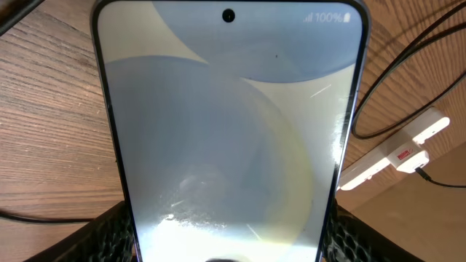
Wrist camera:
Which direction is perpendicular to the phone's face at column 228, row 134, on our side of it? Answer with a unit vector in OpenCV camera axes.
(-0.02, 0.36, -0.93)
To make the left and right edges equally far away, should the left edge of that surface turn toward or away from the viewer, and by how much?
turn it 2 degrees toward the viewer
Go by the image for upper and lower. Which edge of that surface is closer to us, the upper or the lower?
upper
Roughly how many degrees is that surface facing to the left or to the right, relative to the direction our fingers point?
1 degree left
